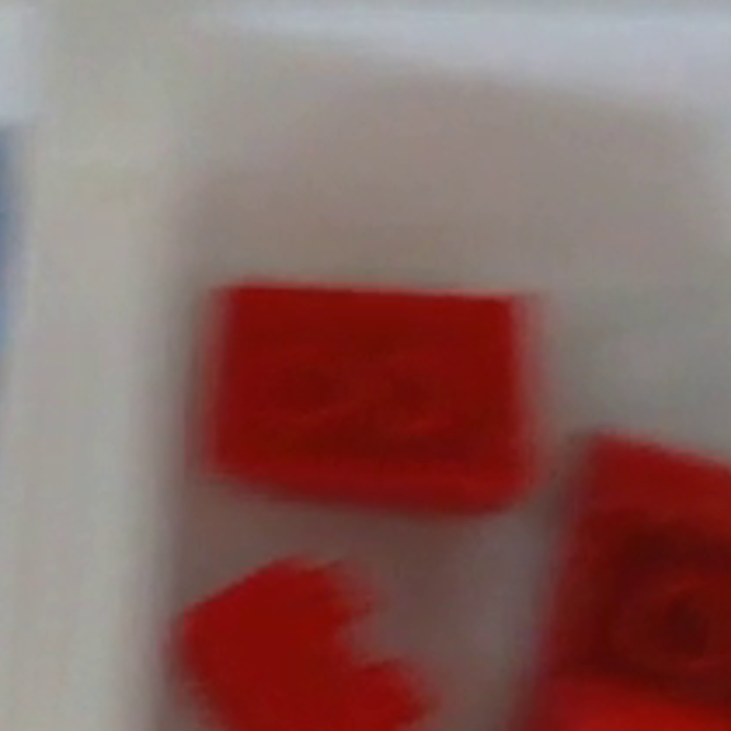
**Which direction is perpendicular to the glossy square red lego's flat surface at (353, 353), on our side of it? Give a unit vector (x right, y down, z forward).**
[0.15, -0.30, -0.94]

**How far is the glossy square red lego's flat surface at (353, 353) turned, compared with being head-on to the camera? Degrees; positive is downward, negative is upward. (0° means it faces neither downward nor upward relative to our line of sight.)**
-18

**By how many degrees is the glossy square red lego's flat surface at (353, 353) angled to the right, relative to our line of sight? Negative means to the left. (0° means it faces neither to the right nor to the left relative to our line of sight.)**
8

